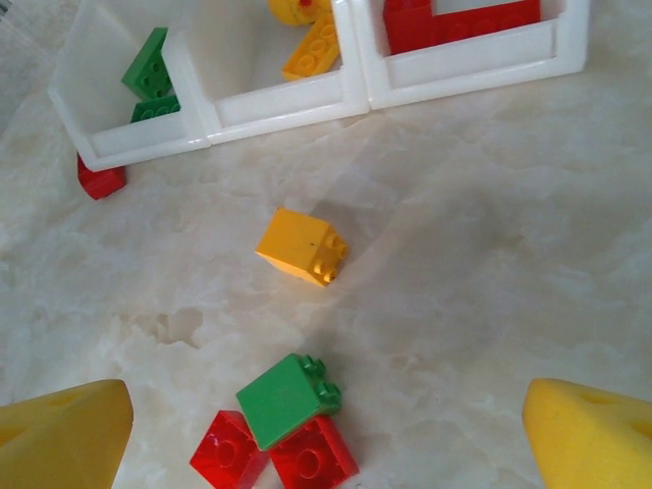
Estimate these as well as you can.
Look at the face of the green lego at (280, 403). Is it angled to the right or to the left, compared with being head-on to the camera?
left

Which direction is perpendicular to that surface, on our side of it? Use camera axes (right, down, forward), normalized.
x=-0.34, y=-0.39, z=-0.85

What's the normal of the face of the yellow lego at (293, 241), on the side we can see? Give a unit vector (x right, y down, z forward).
x=-0.34, y=-0.39, z=-0.86

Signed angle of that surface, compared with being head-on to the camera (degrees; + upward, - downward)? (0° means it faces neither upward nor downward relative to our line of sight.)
25

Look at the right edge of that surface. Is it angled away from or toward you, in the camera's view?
toward

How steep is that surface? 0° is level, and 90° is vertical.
1°

